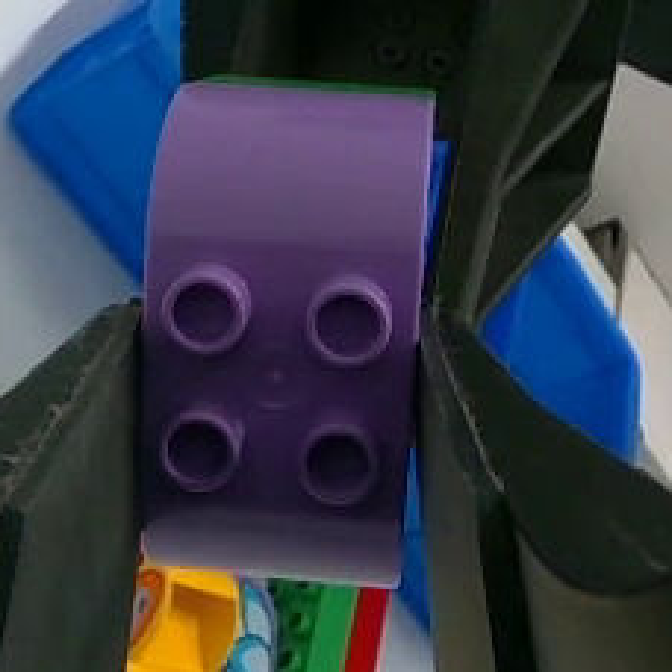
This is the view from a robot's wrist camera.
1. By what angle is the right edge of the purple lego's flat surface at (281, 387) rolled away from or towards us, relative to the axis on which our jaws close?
4 deg towards us
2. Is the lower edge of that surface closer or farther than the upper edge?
farther
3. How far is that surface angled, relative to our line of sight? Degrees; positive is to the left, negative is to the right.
7
